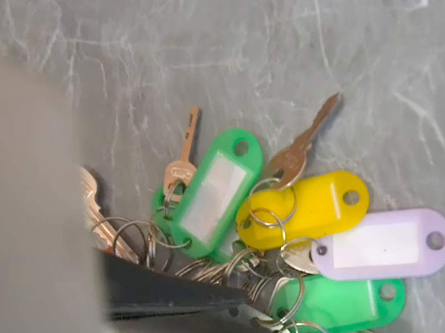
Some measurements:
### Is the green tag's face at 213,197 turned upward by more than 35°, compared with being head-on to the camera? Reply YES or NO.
NO

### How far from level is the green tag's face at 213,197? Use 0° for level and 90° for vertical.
4°.

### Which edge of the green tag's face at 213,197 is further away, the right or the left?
Left.

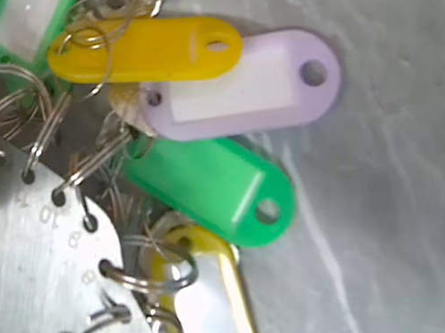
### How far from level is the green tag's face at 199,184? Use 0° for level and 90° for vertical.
2°.

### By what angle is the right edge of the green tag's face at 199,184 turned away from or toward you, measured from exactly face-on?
7° toward.

